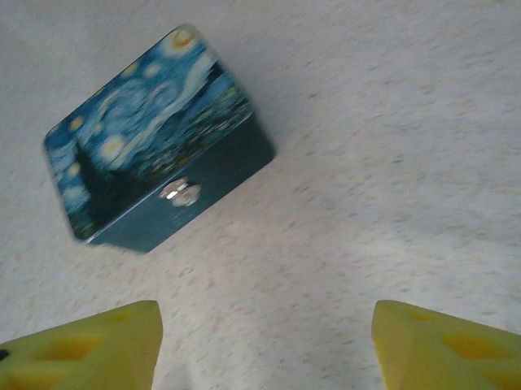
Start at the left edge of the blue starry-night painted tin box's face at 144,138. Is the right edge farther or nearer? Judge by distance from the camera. nearer
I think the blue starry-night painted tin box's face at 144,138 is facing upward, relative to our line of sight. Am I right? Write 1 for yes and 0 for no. 1
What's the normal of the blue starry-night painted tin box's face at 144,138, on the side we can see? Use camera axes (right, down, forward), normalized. [-0.31, -0.31, -0.90]
